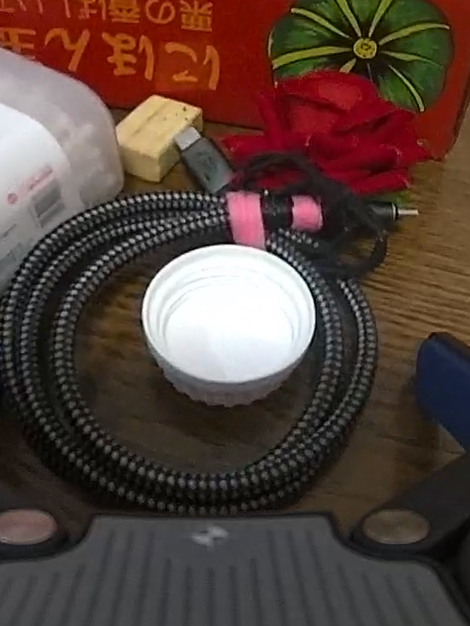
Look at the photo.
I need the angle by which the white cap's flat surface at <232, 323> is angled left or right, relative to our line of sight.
2° right.
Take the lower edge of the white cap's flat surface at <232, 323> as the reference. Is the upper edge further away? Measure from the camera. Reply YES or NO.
YES
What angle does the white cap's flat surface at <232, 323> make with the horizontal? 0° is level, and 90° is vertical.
7°.
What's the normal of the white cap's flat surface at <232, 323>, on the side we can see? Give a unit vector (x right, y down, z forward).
(0.04, -0.51, -0.86)
